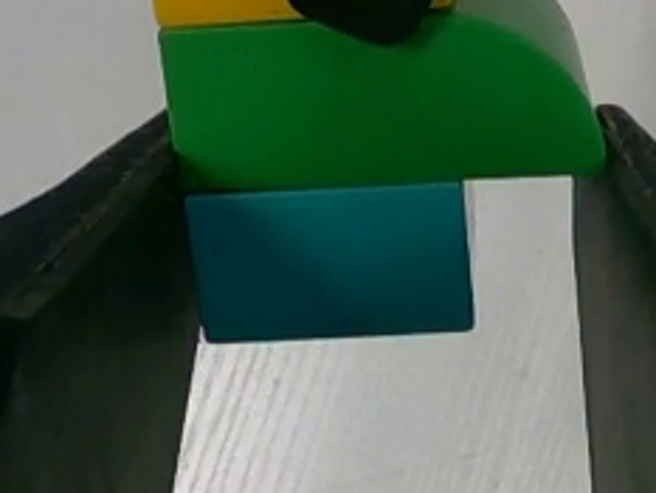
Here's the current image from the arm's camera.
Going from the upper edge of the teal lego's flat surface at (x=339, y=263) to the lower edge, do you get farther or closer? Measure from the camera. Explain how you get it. Normal (right, down, forward): (-0.10, 0.47, -0.88)
Result: farther
